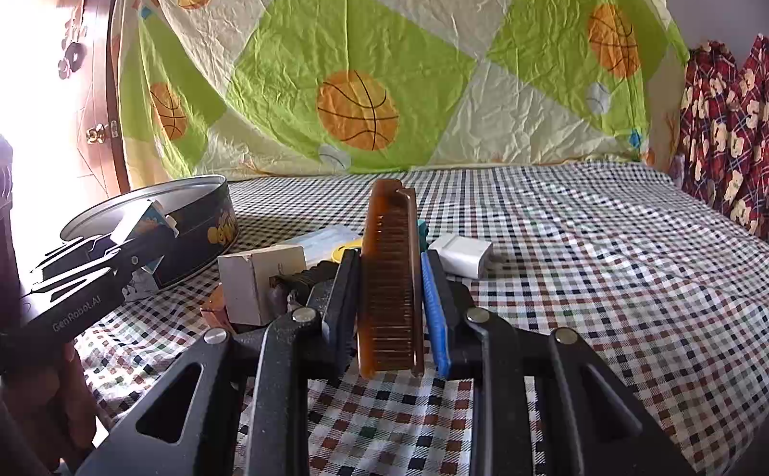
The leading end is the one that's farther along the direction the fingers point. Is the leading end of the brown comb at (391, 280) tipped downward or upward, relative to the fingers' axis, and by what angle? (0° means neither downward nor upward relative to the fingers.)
up by 29 deg
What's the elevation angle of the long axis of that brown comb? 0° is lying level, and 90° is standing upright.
29 deg
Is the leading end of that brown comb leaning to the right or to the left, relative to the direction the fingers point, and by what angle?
right by 1 deg
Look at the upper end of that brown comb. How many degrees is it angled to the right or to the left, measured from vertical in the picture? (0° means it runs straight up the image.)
0 deg
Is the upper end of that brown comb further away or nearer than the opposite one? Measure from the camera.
further away
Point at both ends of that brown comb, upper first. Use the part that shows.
(391, 179) and (390, 379)
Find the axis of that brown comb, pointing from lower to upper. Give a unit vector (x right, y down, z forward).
(0.02, -0.82, 0.57)
